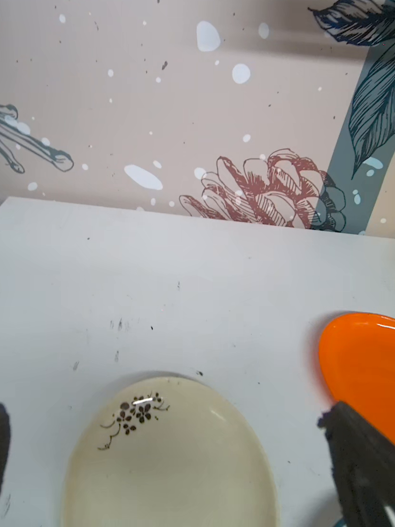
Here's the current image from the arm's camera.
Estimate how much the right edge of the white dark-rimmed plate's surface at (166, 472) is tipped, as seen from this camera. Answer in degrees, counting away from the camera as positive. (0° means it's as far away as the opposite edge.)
6
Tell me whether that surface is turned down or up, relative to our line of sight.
Up
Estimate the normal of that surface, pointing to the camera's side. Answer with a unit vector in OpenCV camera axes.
[0.16, -0.71, -0.68]
